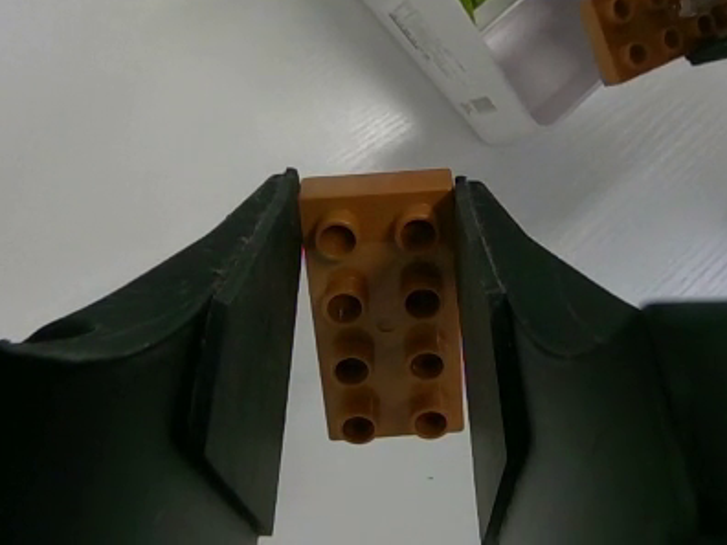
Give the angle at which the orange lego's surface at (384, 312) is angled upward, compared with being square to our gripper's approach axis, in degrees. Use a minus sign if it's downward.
32
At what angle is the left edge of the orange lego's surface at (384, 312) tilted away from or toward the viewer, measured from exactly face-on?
Away by 2°
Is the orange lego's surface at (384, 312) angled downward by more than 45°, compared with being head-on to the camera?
No
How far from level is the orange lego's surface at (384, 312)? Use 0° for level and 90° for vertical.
29°
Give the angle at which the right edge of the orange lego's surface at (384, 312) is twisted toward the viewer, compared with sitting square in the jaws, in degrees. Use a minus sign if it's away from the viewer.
0
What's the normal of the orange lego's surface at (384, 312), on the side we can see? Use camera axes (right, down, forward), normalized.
(-0.05, 0.51, -0.86)
